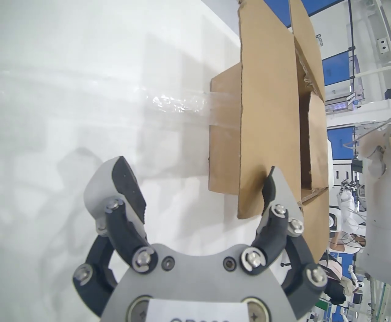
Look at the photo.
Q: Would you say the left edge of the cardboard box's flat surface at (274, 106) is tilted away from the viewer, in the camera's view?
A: No.
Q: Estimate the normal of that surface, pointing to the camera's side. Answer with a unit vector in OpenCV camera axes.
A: (0.57, -0.01, -0.82)
